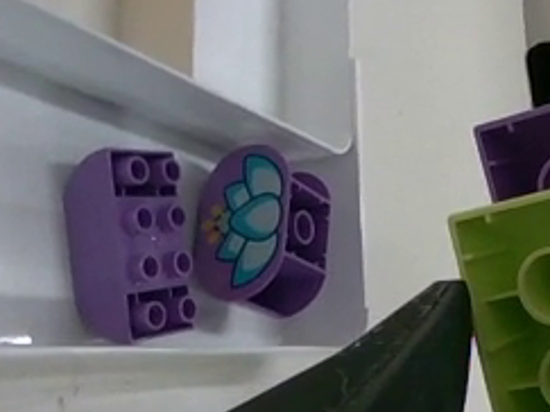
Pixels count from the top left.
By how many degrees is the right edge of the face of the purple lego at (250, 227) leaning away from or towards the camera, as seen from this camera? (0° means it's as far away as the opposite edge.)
35° towards.
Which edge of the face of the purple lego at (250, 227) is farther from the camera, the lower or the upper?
Upper.
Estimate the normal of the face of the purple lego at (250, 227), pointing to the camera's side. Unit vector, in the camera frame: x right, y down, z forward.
[-0.52, -0.33, -0.79]
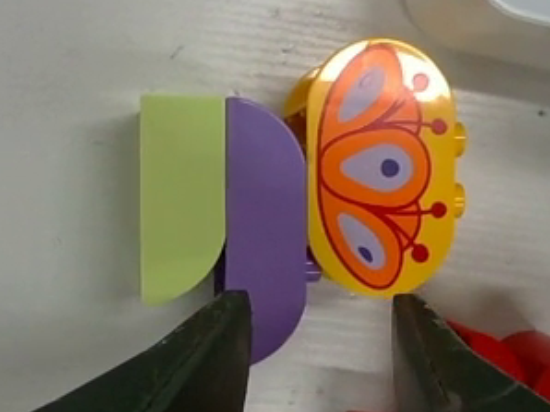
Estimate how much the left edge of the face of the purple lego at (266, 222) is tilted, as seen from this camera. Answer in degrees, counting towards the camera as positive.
11
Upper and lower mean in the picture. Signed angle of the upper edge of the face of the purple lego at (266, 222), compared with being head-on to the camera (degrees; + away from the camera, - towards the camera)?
-1
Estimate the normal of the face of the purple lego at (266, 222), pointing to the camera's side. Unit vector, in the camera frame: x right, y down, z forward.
[0.21, 0.00, -0.98]
